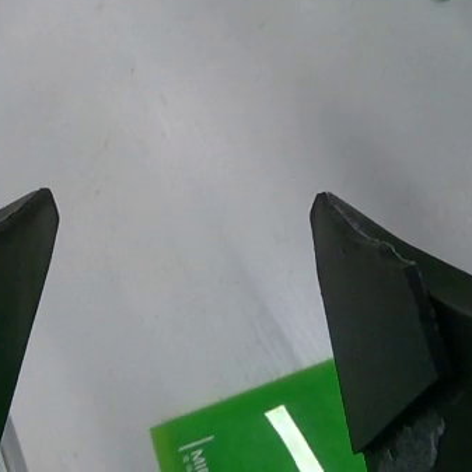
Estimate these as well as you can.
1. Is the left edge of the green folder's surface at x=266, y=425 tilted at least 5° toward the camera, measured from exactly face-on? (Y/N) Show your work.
Normal (right, down, forward): x=-0.36, y=-0.13, z=-0.92
Result: N
